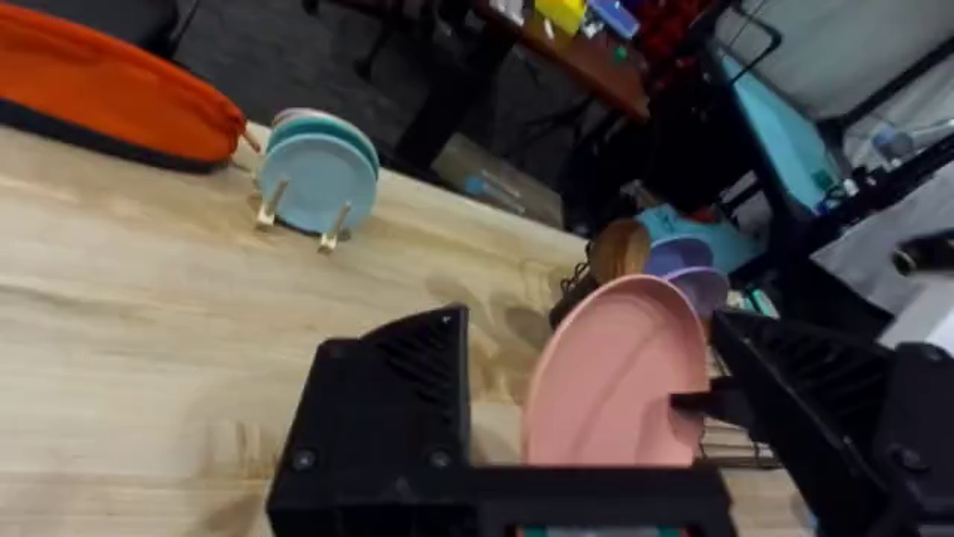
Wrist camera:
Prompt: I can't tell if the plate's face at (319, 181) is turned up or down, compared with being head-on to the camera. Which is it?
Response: Down

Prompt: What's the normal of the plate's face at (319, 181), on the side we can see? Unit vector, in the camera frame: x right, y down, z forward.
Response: (0.14, 0.67, -0.73)

